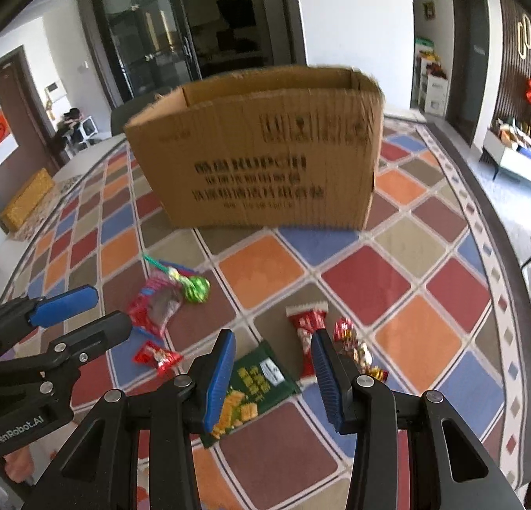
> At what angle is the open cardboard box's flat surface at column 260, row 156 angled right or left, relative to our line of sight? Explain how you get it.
Normal (right, down, forward): (-0.16, 0.81, -0.57)
Result: Left by 12°.
